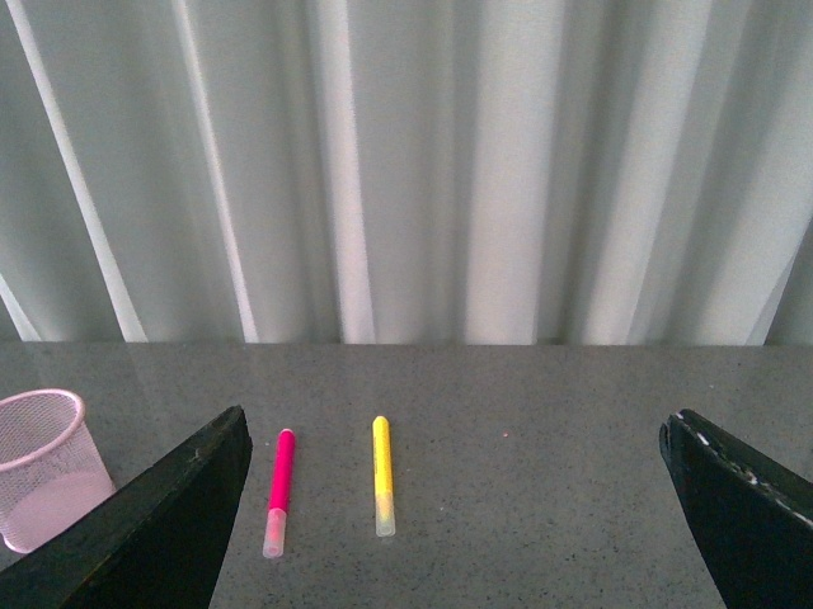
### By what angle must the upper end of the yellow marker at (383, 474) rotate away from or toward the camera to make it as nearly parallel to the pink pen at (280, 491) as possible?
Turn it 1° toward the camera

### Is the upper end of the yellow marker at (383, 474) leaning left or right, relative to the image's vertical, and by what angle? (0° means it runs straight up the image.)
3° left

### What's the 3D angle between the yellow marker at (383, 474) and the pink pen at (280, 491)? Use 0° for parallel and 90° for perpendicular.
2°

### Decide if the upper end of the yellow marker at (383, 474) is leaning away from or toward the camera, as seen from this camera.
Away

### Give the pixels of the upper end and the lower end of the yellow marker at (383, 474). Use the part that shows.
(380, 416) and (386, 536)

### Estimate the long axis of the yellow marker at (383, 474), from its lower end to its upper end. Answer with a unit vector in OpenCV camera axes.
[-0.08, -0.50, 0.86]

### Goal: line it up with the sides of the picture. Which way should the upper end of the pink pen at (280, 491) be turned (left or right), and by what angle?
Turn it 7° left

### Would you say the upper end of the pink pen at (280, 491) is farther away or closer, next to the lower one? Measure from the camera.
Farther away

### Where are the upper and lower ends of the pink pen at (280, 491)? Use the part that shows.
(287, 429) and (272, 557)

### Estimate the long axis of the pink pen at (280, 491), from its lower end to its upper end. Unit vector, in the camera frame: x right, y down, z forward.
[-0.11, -0.51, 0.85]

